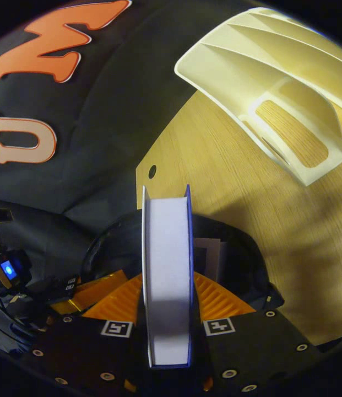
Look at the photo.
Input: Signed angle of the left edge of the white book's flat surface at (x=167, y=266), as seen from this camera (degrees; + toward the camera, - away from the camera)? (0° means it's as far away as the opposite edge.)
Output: -1
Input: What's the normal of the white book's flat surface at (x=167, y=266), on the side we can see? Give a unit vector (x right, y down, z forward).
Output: [0.01, -0.32, -0.95]
